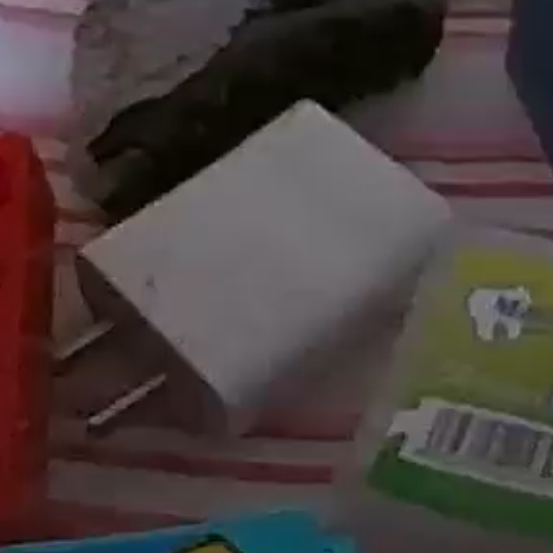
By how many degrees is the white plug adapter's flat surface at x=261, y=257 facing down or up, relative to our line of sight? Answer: Up by 31 deg.
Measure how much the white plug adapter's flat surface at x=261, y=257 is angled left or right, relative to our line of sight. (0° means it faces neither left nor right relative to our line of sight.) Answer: Right by 2 deg.
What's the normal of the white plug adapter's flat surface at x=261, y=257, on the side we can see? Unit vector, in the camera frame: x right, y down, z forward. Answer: (0.04, -0.50, -0.87)
